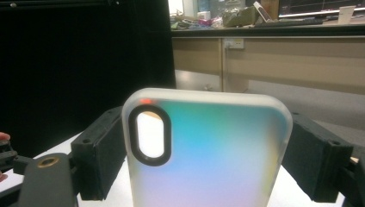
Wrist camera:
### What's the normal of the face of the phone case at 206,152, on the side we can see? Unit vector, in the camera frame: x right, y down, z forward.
x=-0.06, y=0.37, z=-0.93

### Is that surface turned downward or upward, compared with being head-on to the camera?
Downward.

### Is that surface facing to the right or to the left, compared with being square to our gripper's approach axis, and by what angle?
4 degrees to the left.

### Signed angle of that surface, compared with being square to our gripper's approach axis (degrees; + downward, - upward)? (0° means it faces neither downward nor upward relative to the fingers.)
4

